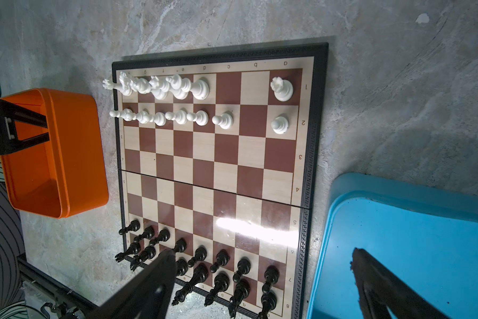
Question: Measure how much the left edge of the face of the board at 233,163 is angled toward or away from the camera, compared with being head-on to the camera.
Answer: 30° away from the camera

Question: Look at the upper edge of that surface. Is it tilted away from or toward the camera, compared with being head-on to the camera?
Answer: Toward the camera

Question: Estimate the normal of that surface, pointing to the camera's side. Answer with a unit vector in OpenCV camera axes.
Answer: [-0.47, 0.12, -0.88]

